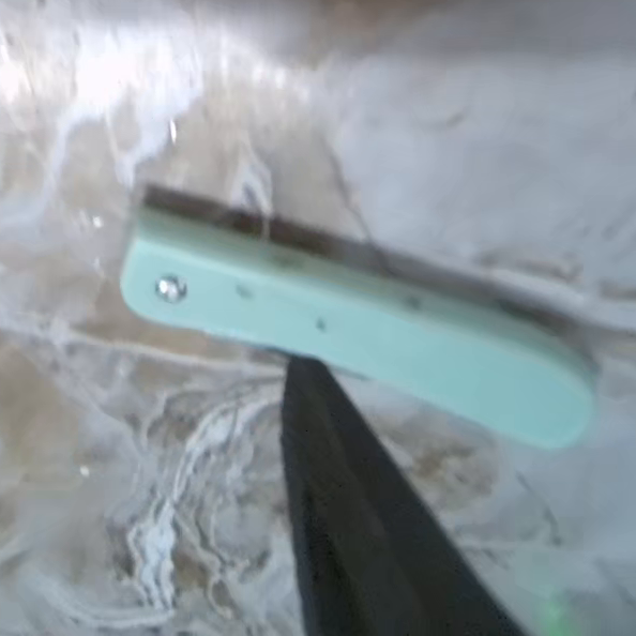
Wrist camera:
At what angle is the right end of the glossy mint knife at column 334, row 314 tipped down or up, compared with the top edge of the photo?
19° down.
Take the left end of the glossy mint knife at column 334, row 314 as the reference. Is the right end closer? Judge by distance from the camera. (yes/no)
No.
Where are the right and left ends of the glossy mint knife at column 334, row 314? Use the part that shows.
column 594, row 401 and column 125, row 243
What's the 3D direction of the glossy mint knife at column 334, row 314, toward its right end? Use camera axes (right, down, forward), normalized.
(0.93, 0.24, 0.28)
